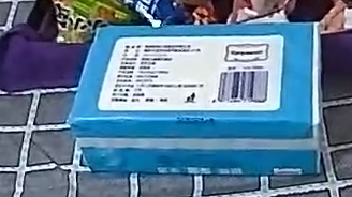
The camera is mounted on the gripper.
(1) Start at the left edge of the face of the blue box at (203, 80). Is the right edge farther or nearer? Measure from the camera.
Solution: Nearer
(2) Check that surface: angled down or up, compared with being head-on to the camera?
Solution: Up
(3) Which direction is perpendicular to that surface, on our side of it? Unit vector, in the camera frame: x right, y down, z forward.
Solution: (-0.18, -0.64, -0.75)
